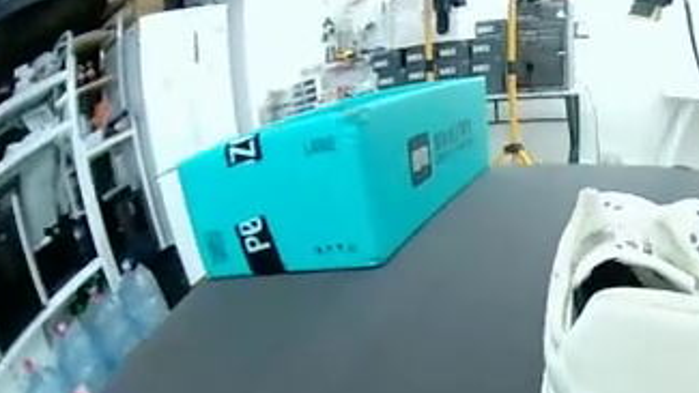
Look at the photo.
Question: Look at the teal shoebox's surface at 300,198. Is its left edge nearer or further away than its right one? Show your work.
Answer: Normal (right, down, forward): [-0.49, 0.33, -0.81]
Result: Further away

